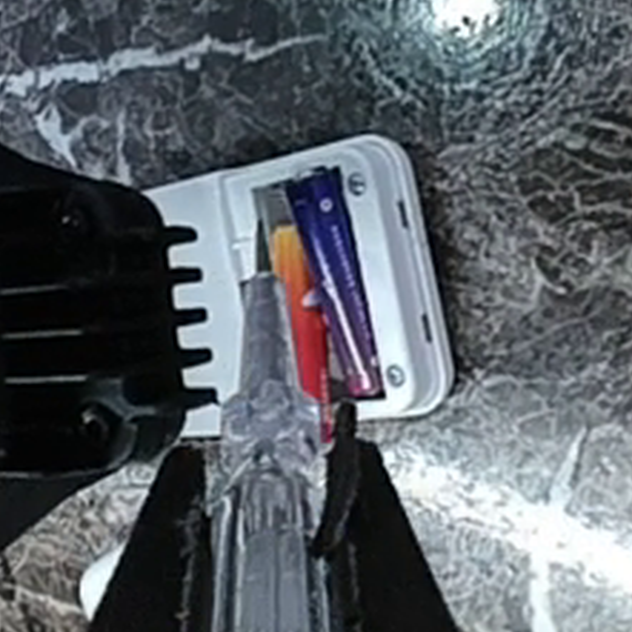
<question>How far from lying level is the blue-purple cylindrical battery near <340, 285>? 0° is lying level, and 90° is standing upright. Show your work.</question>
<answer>Ends: lower <370, 398>; upper <310, 172>
Axis, upper to lower (right, down, forward): x=0.25, y=0.97, z=-0.05
Up: x=-0.56, y=0.10, z=-0.82
Result: 0°</answer>
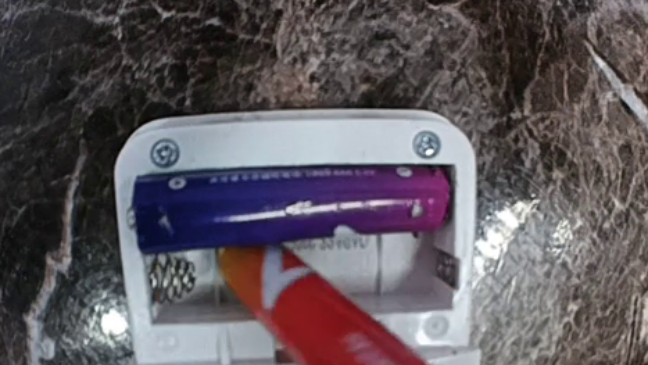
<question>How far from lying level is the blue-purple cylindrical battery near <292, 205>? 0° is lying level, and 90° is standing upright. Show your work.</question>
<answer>Ends: right <451, 198>; left <133, 219>
Axis, left to right (right, down, forward): x=0.99, y=-0.05, z=0.15
Up: x=0.10, y=0.03, z=-0.99
Result: 3°</answer>
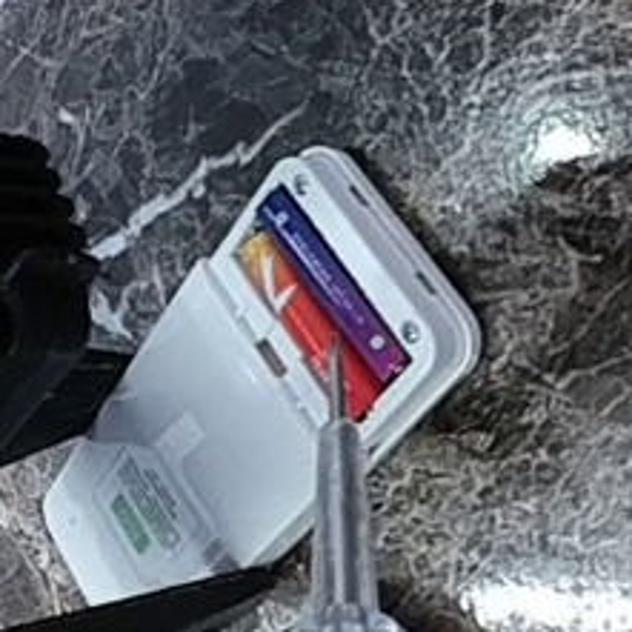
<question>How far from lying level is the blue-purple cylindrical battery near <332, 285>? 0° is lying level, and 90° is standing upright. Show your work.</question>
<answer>Ends: upper <266, 195>; lower <398, 374>
Axis, lower to upper (right, down, forward): x=-0.55, y=-0.76, z=0.34
Up: x=-0.67, y=0.11, z=-0.73
Result: 2°</answer>
